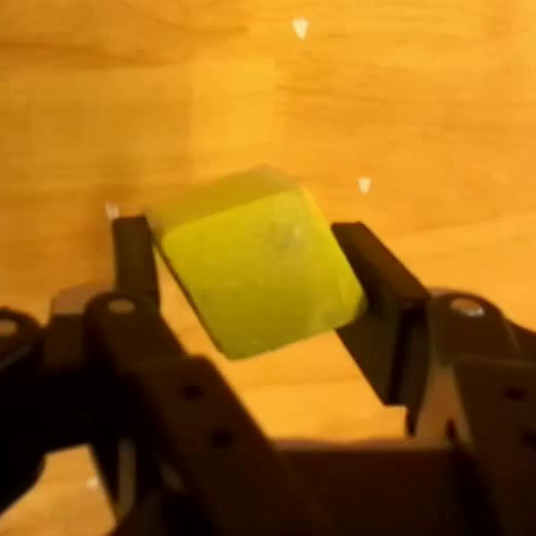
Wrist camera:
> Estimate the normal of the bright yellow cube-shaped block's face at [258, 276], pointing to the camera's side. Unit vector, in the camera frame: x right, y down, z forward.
x=0.10, y=0.00, z=-0.99
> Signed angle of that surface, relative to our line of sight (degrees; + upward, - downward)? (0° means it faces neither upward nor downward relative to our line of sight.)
-1
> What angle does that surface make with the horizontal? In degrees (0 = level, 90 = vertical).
32 deg.
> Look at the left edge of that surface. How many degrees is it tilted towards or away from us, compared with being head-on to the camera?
Towards by 5 deg.
